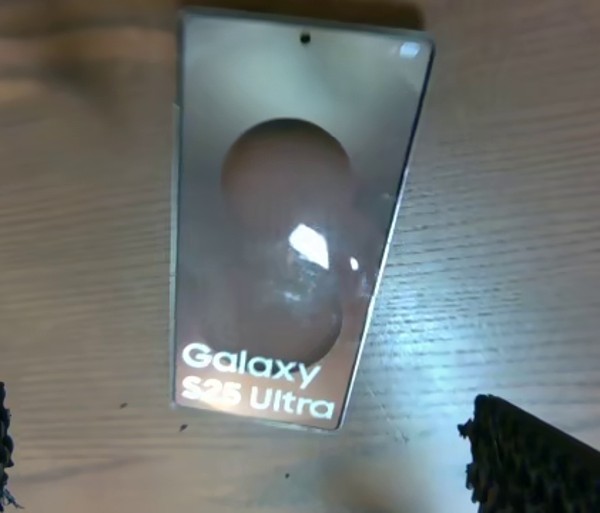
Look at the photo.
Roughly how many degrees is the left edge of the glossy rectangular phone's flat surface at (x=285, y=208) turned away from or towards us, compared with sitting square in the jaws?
6° away from us
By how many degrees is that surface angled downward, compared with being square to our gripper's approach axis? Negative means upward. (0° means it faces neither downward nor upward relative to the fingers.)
0
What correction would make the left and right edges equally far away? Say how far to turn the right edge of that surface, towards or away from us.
turn it 3° away from us
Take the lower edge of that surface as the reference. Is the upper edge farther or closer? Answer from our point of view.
closer
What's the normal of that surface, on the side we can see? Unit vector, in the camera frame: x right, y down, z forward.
x=-0.02, y=0.44, z=-0.90
